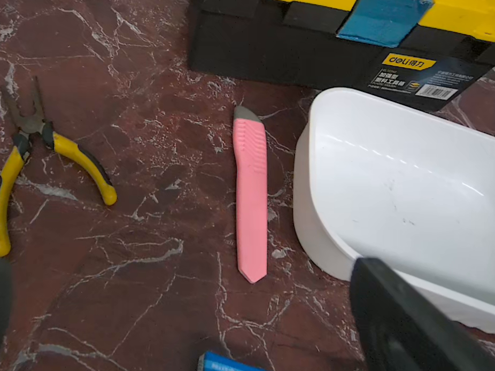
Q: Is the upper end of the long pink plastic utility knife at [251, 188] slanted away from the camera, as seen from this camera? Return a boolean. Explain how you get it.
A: Ends: upper [250, 105]; lower [252, 282]
Axis, lower to upper (right, down, forward): x=0.02, y=-0.92, z=0.40
Result: True
